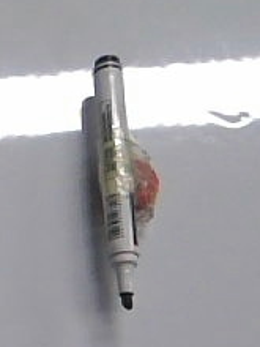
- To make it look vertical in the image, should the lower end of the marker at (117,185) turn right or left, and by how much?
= turn it left by 6°
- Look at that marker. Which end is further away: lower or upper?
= upper
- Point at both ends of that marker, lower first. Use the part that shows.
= (129,308) and (105,55)
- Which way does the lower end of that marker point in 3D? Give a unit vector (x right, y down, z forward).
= x=0.11, y=0.87, z=-0.47
